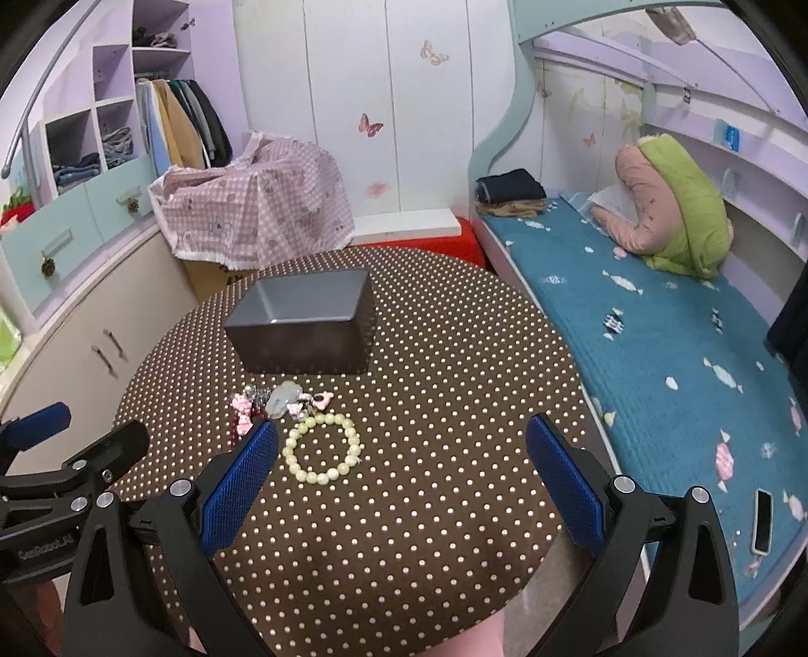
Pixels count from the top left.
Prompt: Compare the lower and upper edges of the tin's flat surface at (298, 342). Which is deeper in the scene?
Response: lower

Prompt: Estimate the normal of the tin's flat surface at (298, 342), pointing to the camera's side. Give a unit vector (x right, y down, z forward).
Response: x=-0.05, y=0.63, z=-0.77

